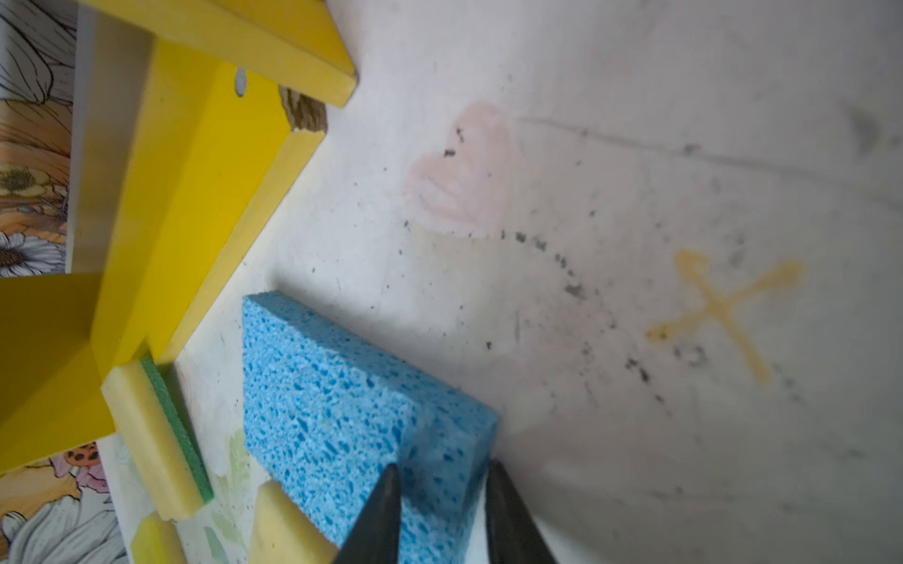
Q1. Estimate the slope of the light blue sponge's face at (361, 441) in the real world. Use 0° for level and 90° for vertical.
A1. 3°.

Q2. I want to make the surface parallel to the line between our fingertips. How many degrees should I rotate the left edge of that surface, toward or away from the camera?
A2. Turn it toward the camera by 34°.

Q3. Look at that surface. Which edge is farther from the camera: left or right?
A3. Left.

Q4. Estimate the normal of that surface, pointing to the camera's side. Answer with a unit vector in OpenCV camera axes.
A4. (-0.52, 0.06, -0.85)

